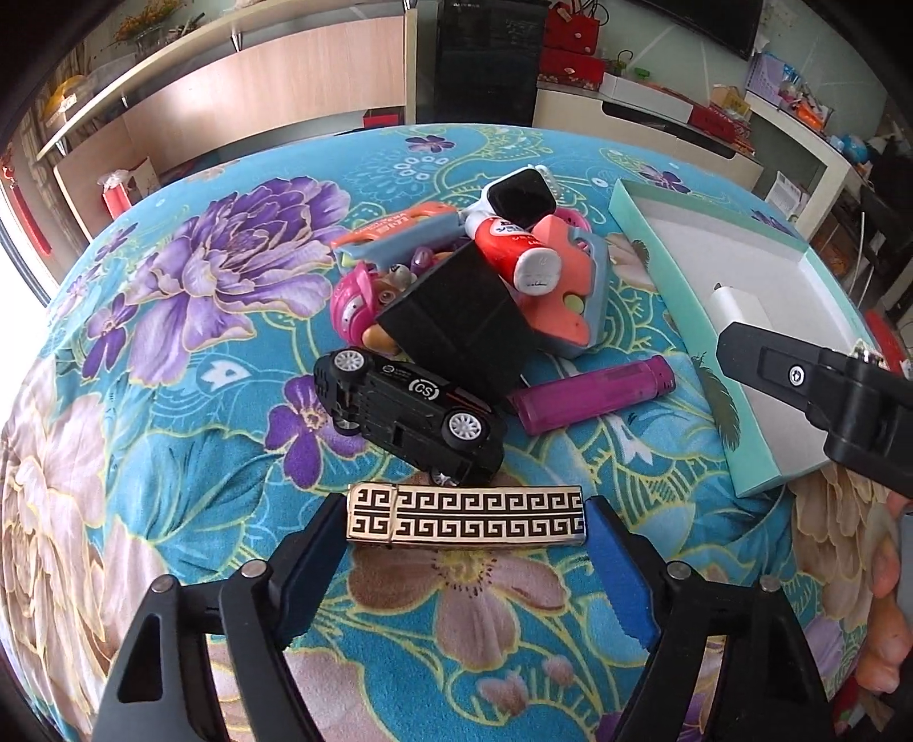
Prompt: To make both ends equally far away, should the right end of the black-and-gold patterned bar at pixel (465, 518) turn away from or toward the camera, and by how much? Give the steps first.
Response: Ends: right (585, 514); left (346, 513)
Axis, left to right (right, down, forward): x=1.00, y=0.03, z=0.04
Result: Turn it toward the camera by 5 degrees

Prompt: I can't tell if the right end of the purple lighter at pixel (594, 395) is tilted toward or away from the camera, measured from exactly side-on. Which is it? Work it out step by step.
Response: Ends: right (673, 372); left (514, 417)
Axis, left to right (right, down, forward): x=0.96, y=-0.22, z=0.17
Result: Away

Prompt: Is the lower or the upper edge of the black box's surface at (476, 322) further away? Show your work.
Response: Normal (right, down, forward): x=0.64, y=-0.12, z=-0.76
Result: Upper

